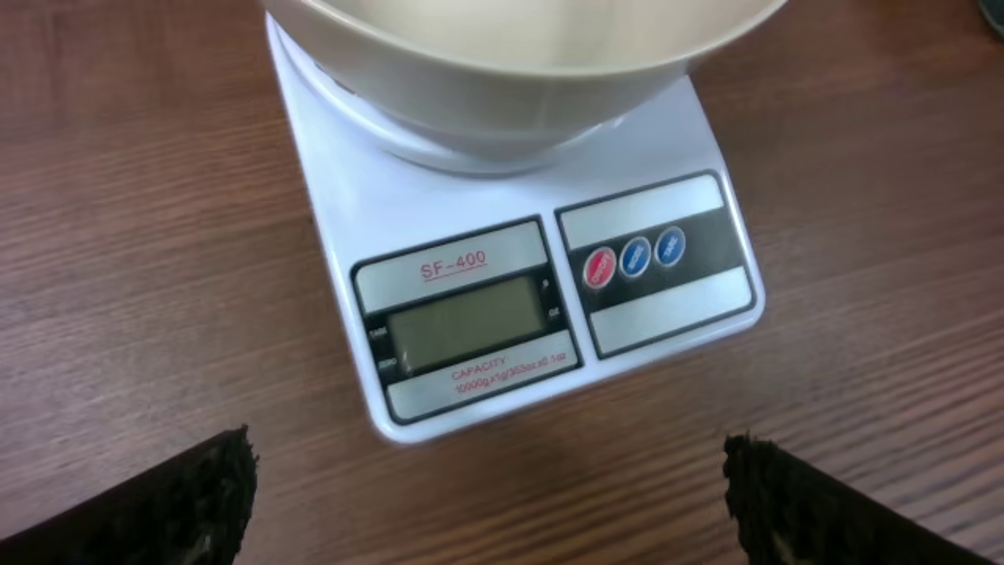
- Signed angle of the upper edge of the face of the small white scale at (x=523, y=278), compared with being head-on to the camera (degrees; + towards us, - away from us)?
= -8
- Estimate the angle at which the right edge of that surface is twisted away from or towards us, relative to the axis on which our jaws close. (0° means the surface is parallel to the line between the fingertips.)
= away from us by 10°
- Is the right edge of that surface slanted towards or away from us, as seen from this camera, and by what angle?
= away from us by 12°
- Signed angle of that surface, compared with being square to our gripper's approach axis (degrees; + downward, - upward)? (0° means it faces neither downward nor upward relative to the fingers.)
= -33
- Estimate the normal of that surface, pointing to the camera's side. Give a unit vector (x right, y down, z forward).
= [0.17, -0.12, -0.98]
